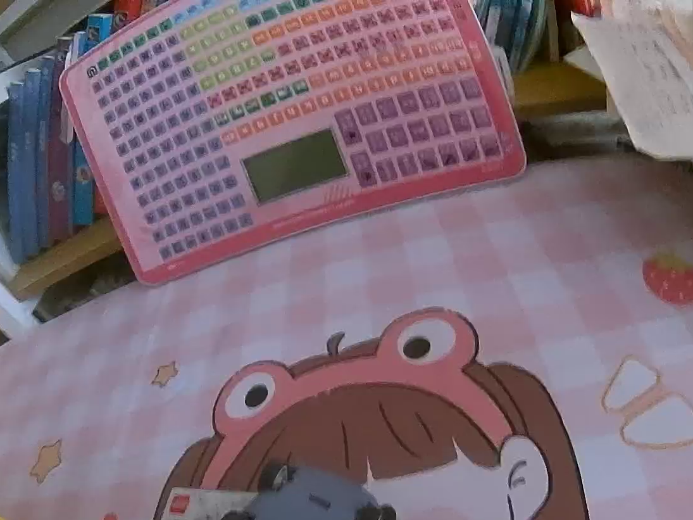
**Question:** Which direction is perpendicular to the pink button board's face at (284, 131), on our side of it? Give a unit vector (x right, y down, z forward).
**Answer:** x=-0.13, y=0.22, z=-0.97

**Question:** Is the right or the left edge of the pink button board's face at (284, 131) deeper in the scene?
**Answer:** Left.

